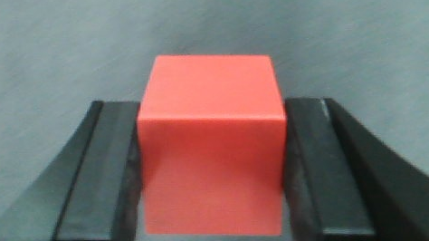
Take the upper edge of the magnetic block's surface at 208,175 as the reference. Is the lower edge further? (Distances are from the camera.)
Yes.
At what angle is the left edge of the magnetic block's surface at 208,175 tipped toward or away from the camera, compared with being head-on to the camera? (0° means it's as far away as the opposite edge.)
0 degrees.
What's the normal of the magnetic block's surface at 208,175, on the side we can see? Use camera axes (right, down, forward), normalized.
[0.01, 0.62, -0.79]
